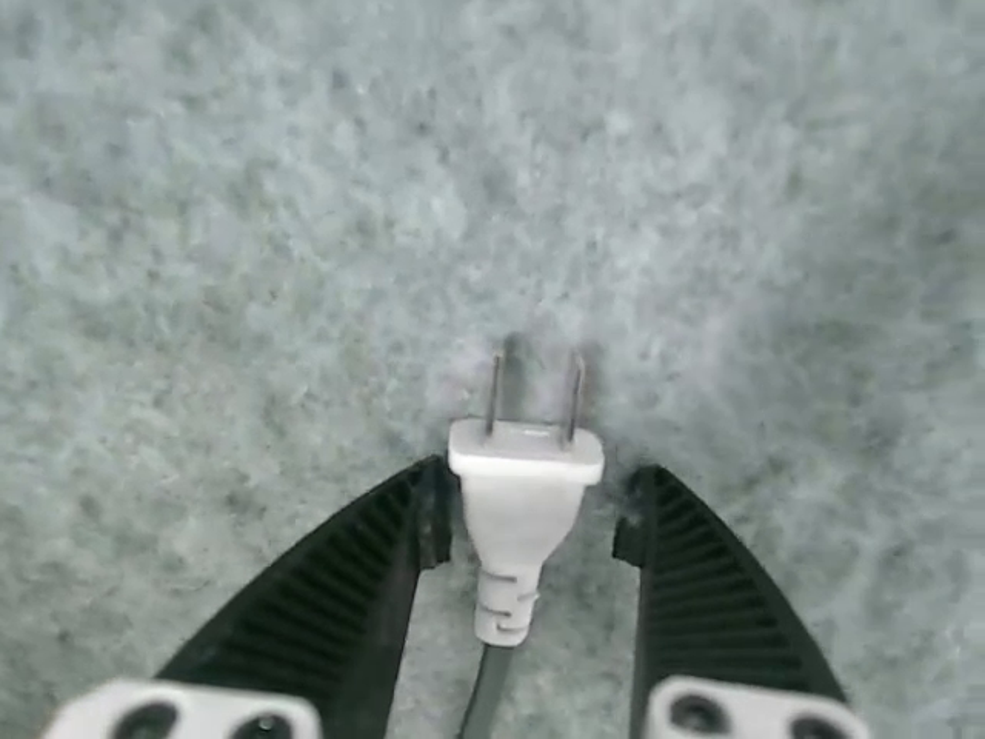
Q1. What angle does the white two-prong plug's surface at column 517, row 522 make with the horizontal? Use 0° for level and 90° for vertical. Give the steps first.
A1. Normal (right, down, forward): x=-0.02, y=0.48, z=-0.88
Up: x=0.08, y=0.41, z=-0.91
Result: 7°.

